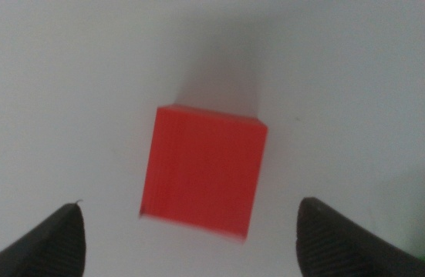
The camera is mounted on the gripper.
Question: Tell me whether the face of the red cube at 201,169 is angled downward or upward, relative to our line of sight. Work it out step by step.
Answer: Normal (right, down, forward): x=-0.07, y=0.07, z=-1.00
Result: Down

